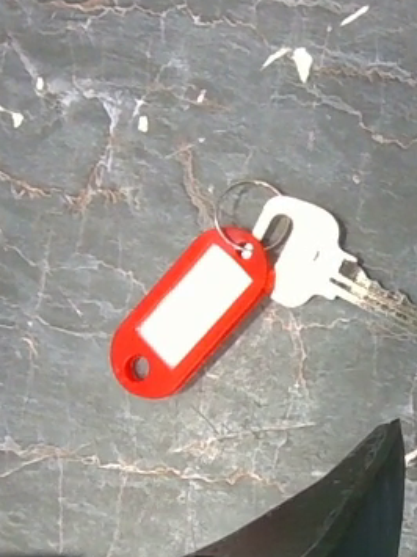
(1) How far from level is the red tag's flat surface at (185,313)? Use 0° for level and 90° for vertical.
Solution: 6°
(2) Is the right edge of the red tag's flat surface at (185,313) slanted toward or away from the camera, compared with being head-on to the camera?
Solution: Toward the camera
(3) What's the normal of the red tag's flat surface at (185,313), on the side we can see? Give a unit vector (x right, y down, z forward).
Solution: x=-0.45, y=-0.13, z=-0.89
